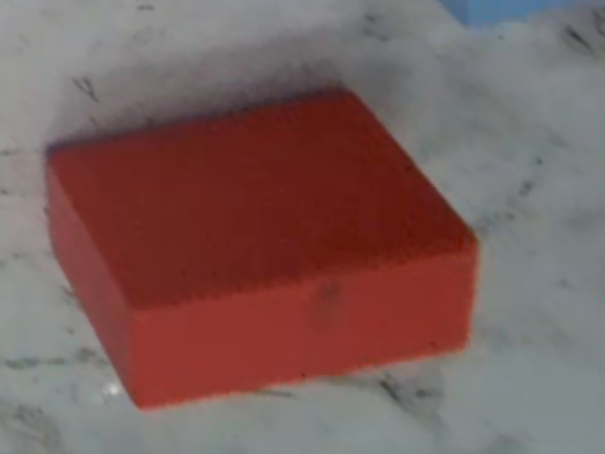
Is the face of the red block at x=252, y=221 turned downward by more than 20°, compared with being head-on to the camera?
No.

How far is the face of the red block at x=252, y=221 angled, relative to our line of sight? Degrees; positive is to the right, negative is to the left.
9

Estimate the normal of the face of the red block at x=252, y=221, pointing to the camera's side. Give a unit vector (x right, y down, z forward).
[0.14, -0.54, -0.83]

